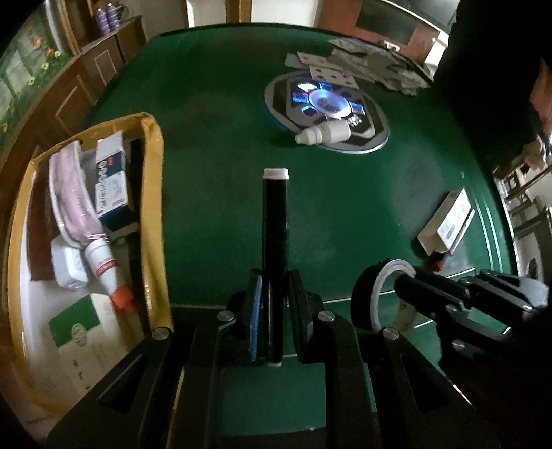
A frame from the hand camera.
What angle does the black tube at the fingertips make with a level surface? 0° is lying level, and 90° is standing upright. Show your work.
Ends: lower 272,364; upper 276,168
Axis, upper to lower (right, down, forward): [-0.02, 0.99, 0.10]
Up: [0.09, -0.35, -0.93]
Result: 26 degrees.
